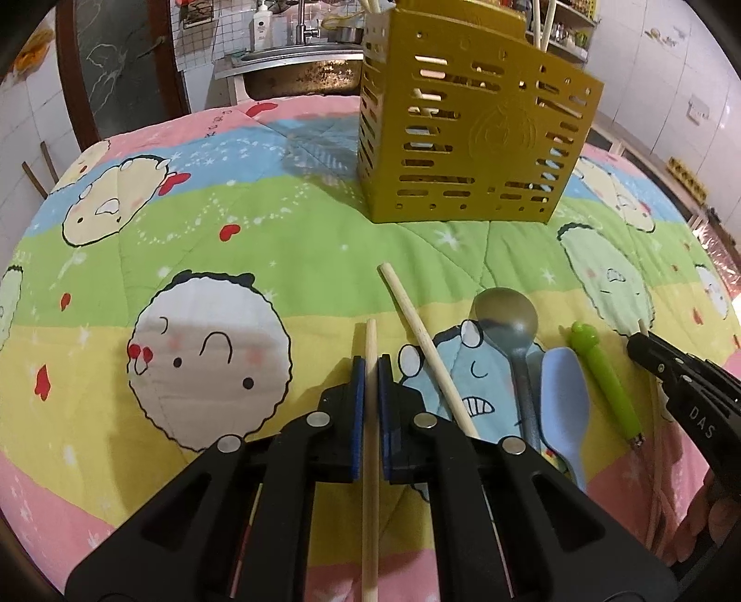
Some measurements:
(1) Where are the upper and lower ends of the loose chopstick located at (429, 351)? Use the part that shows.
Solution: (383, 263) and (472, 439)
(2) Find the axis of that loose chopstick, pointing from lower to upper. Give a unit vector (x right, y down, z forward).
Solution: [-0.36, -0.79, 0.49]
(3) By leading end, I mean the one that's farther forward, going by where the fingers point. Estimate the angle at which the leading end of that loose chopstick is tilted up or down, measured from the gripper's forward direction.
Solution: up by 41 degrees
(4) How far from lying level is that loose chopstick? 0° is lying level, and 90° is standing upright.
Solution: 2 degrees
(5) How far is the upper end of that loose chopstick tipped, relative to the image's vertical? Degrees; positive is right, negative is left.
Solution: -27
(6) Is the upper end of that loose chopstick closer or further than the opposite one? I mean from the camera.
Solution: further
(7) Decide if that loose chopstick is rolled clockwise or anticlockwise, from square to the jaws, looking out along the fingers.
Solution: anticlockwise
